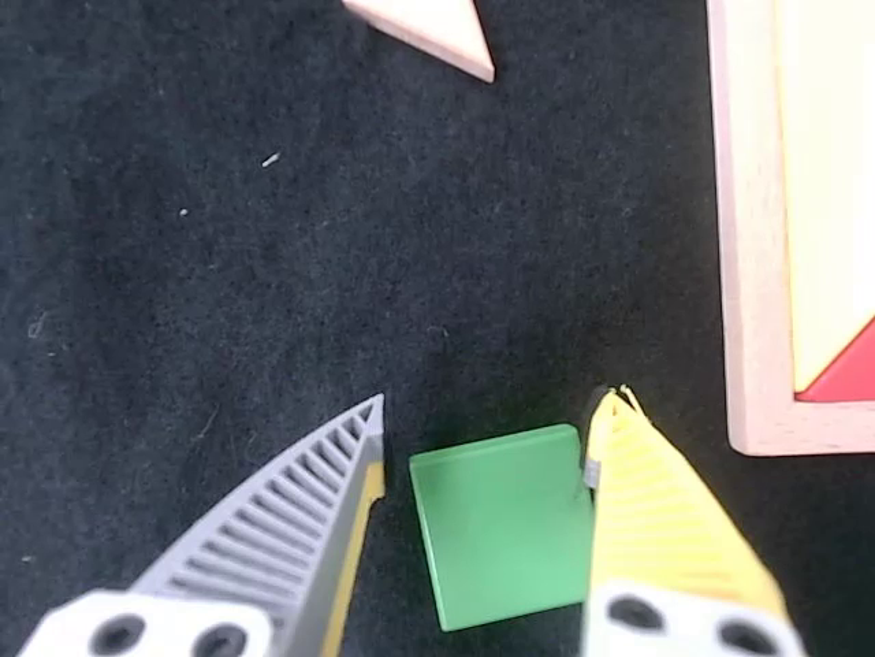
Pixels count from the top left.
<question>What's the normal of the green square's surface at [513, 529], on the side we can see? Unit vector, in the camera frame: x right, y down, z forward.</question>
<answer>[-0.06, 0.00, -1.00]</answer>
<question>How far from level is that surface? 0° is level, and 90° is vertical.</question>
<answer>4 deg</answer>
